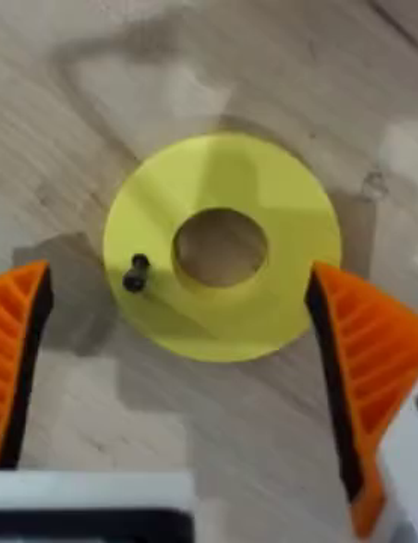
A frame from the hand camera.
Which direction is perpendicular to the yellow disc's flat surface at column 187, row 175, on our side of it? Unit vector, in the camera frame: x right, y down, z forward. (-0.03, 0.31, -0.95)
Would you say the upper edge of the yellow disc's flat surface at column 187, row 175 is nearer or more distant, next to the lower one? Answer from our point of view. Nearer
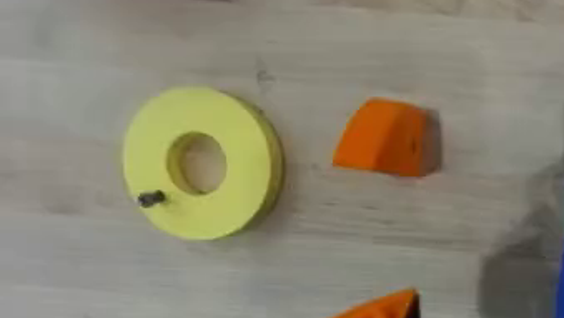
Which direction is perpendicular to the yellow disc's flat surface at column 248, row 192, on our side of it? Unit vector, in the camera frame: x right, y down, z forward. (-0.42, -0.04, -0.90)
